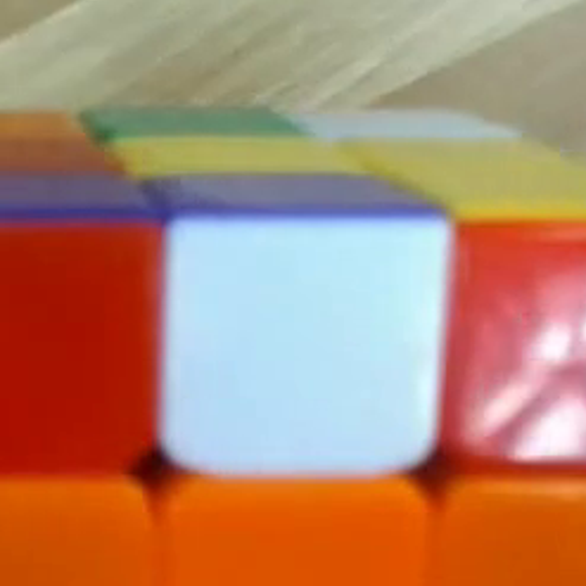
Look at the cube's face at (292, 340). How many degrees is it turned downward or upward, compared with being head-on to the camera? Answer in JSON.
{"direction": "down", "degrees": 10}
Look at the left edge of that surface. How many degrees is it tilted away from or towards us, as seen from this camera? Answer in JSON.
{"direction": "towards", "degrees": 13}
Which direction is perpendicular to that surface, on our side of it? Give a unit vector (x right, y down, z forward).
(0.22, 0.15, -0.96)
